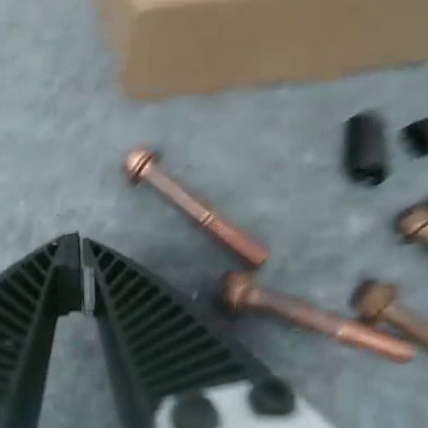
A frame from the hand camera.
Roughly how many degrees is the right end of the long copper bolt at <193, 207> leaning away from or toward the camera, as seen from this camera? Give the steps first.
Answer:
Ends: right <264, 261>; left <127, 156>
Axis, left to right (right, down, forward): [0.79, 0.61, -0.07]
Result: Toward by 6°.
